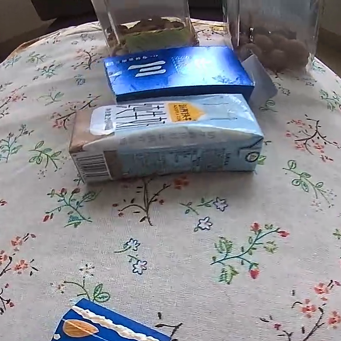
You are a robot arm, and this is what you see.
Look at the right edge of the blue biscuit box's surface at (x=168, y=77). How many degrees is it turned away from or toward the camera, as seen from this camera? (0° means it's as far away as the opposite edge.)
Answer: 3 deg toward the camera
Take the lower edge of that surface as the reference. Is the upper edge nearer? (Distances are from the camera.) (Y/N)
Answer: N
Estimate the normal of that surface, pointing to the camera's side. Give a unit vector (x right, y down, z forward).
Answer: x=-0.01, y=-0.51, z=-0.86
